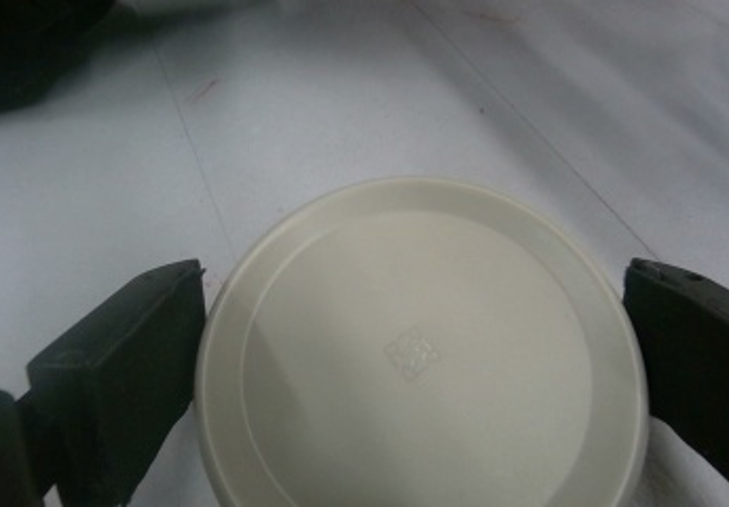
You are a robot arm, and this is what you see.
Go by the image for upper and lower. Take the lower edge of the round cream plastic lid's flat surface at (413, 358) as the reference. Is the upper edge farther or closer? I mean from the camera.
Farther.

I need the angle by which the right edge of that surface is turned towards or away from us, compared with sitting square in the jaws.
Towards us by 4 deg.

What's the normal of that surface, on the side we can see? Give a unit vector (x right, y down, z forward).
[-0.06, -0.47, -0.88]

